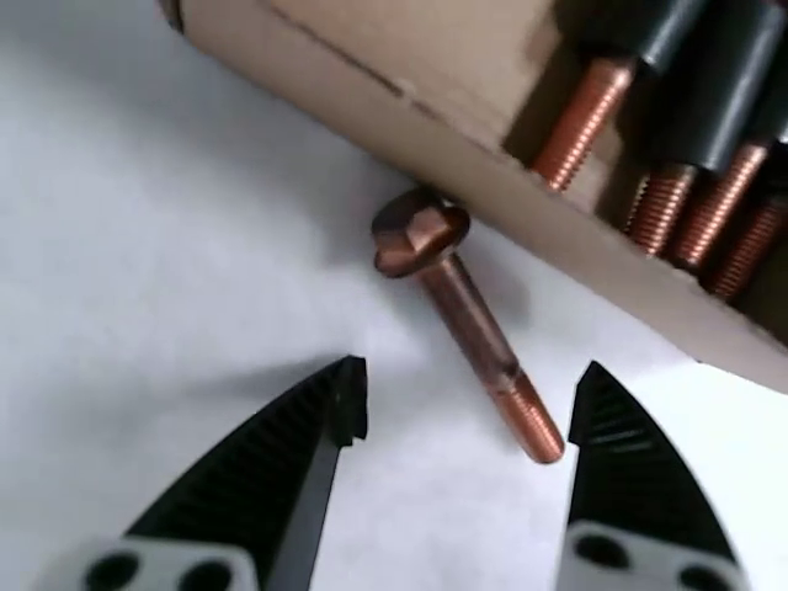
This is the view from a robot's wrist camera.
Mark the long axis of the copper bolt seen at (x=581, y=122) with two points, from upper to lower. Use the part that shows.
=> (x=623, y=55) and (x=543, y=184)
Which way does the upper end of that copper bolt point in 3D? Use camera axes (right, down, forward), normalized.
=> (0.52, -0.85, -0.07)
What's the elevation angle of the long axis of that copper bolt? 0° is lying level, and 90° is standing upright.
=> 5°
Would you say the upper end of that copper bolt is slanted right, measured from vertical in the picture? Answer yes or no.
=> yes
